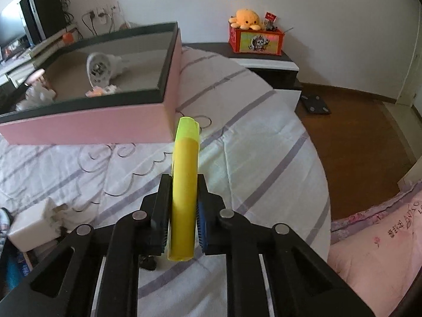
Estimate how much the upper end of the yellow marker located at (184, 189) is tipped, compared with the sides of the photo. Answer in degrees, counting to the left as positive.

-3

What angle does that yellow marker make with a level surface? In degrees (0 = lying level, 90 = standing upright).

9 deg

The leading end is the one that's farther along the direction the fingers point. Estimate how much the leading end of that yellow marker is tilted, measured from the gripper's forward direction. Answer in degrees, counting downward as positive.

-41

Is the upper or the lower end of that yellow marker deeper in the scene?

Upper

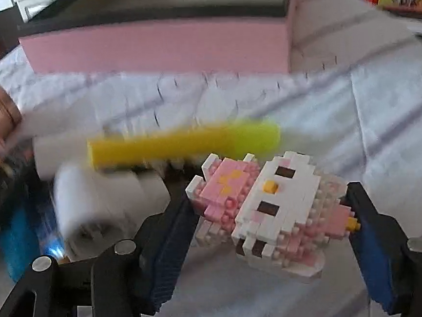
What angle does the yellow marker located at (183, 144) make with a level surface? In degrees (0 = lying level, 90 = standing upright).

18 deg

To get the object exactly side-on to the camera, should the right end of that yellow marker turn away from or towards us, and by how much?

Turn it towards us by 15 deg

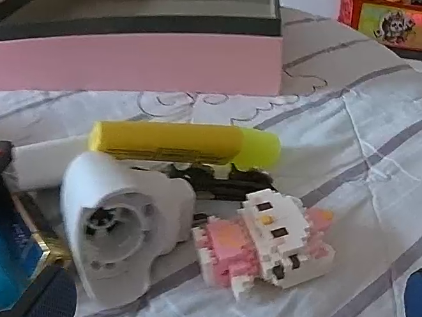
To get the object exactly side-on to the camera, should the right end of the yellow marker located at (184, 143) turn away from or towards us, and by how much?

Turn it towards us by 27 deg

